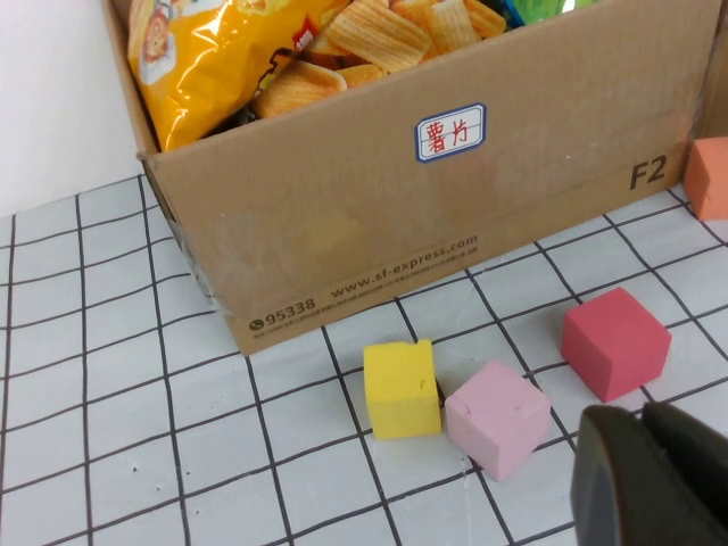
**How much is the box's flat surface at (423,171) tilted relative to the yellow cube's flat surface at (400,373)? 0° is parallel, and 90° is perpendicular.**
88°

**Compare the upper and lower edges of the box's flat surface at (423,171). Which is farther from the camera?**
the lower edge

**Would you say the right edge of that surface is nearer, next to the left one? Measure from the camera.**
no

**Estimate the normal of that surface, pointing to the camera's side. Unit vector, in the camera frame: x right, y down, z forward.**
(0.38, 0.68, -0.63)

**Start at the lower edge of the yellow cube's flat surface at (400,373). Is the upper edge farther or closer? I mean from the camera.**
farther

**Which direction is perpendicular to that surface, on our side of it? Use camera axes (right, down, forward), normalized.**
(-0.12, -0.66, -0.74)

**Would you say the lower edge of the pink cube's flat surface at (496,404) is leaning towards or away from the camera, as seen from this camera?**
towards

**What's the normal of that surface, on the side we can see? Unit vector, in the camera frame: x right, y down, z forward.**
(-0.15, -0.65, -0.74)

